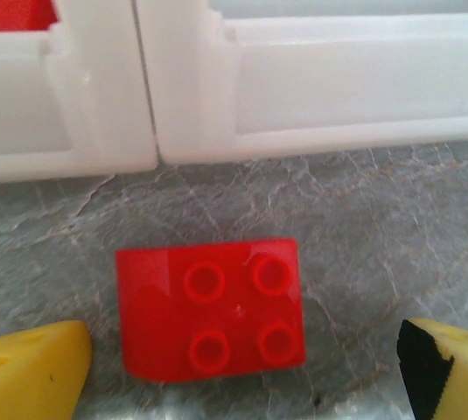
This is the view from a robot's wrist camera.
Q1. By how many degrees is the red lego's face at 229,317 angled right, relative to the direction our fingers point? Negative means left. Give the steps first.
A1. Normal (right, down, forward): (0.12, -0.04, -0.99)
Fingers: (0.02, -0.43, 0.90)
Result: 10

